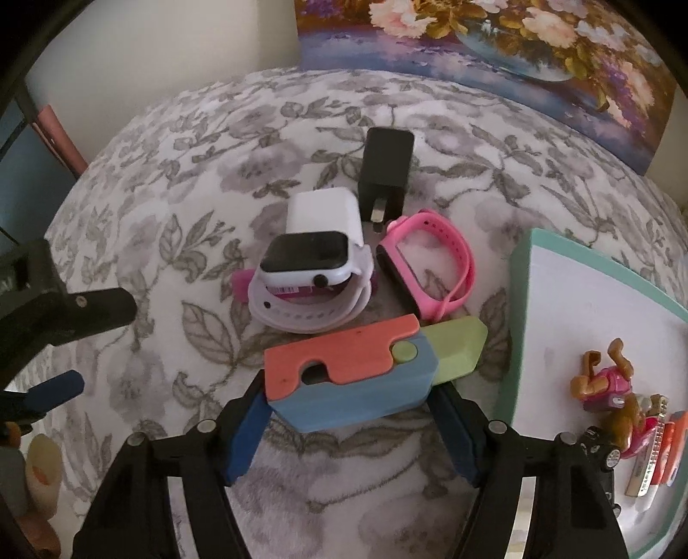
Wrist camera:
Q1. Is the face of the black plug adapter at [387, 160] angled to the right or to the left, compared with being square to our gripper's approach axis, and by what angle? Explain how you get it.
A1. Normal (right, down, forward): [-0.11, -0.32, -0.94]
Fingers: [0.02, -0.17, 0.99]
Result: 6° left

